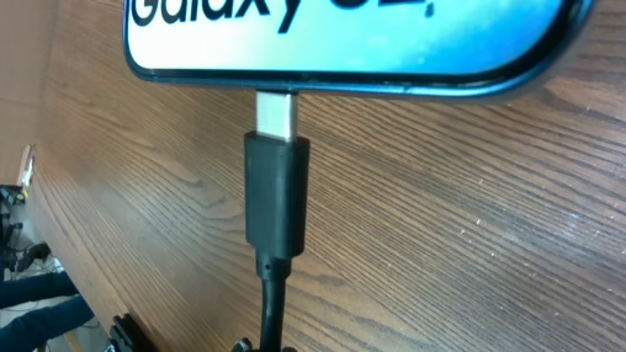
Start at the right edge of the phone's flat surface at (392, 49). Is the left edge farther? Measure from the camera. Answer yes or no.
yes
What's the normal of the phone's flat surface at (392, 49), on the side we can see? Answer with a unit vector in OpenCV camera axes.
(-0.53, 0.05, -0.85)
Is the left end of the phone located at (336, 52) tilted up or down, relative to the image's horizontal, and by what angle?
up by 1 deg
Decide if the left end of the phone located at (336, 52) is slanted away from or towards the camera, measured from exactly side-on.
away from the camera
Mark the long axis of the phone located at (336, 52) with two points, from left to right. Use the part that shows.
(124, 49) and (579, 57)
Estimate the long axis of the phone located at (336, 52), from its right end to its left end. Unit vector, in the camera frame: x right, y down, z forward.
(-0.84, -0.19, 0.51)
